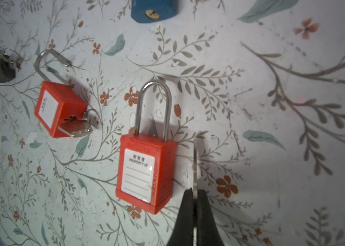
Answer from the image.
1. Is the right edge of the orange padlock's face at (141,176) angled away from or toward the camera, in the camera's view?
Toward.
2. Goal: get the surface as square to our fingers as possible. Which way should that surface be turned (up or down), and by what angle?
Turn it 27° down.
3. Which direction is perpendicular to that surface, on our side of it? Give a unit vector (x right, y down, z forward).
(-0.51, 0.03, -0.86)
